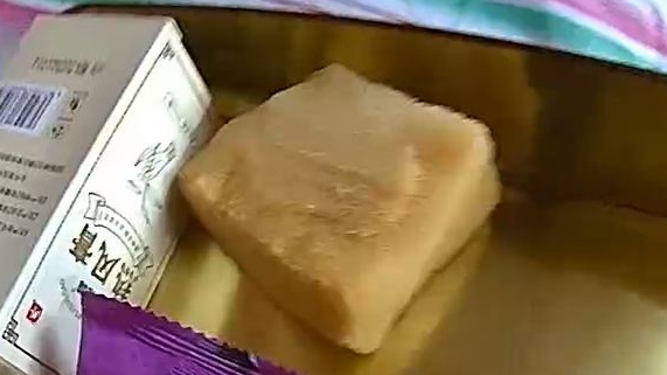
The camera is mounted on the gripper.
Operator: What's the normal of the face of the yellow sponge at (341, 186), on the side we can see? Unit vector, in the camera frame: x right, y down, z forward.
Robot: x=-0.26, y=-0.56, z=-0.79
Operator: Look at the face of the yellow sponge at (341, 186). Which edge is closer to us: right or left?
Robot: right
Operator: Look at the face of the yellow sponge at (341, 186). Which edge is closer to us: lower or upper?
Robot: lower
